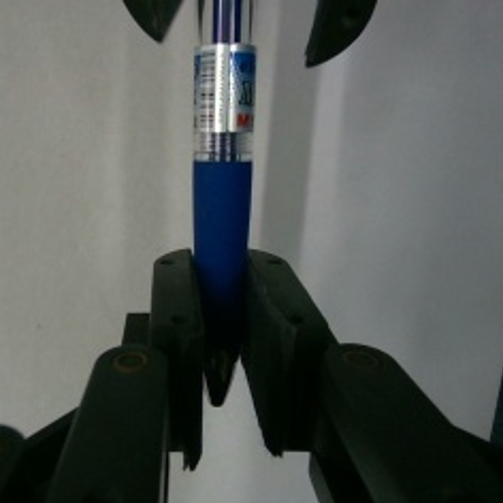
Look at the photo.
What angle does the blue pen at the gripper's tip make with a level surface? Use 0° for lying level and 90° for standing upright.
13 degrees.
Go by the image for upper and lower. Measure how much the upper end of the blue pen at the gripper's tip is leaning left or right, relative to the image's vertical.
0 degrees.
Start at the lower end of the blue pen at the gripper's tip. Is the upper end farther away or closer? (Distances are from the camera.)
Closer.
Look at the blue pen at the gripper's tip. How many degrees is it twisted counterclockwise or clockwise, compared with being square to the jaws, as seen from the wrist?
1 degree counterclockwise.
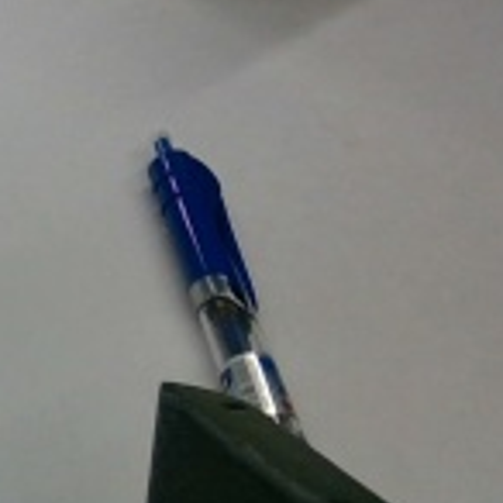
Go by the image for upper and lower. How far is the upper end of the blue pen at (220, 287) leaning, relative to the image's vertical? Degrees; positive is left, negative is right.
19
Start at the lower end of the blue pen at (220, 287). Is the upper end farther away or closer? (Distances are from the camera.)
Farther away.
